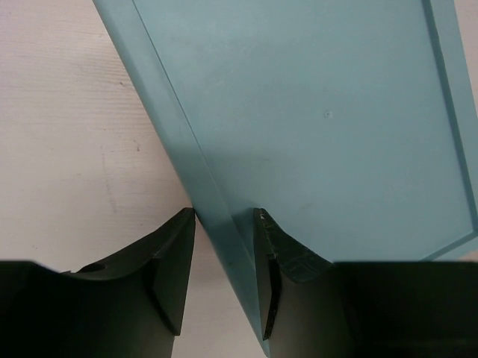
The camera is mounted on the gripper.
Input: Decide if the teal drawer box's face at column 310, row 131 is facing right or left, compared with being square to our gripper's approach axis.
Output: right
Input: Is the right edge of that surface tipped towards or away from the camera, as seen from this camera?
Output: away from the camera
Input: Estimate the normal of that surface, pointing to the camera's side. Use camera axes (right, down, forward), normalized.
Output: [0.21, 0.17, -0.96]
